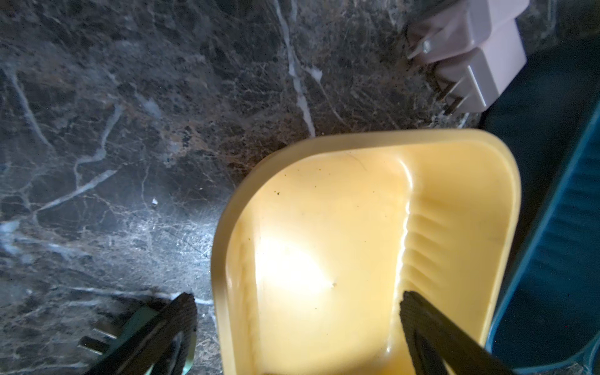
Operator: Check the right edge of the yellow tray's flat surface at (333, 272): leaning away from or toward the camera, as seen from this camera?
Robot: Away from the camera.
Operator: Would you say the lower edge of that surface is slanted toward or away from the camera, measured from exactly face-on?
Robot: Away from the camera.
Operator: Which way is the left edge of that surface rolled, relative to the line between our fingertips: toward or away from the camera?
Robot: Toward the camera.
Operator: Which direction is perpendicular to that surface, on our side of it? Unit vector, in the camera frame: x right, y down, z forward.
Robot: [0.25, 0.27, -0.93]
